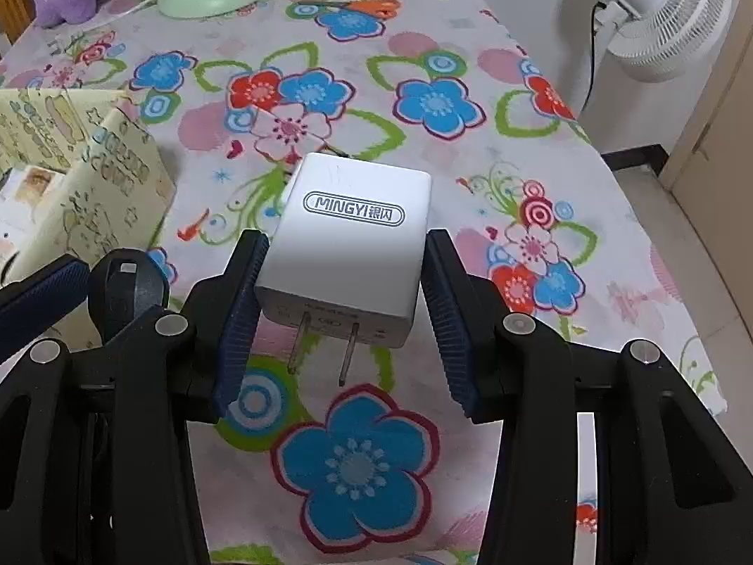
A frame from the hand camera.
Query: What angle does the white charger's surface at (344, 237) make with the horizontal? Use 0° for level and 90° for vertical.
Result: 5 deg
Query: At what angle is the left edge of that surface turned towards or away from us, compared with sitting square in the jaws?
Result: 0 deg
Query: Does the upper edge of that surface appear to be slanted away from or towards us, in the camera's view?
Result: away
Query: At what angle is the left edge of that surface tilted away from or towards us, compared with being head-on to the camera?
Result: 0 deg
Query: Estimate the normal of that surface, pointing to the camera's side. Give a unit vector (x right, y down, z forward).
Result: [0.06, -0.39, -0.92]
